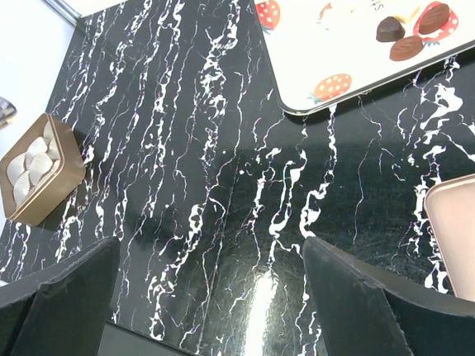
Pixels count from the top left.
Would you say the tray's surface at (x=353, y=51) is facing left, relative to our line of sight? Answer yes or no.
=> yes
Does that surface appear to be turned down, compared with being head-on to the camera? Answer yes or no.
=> no
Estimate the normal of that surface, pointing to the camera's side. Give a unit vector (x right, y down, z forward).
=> (-0.43, -0.36, -0.83)
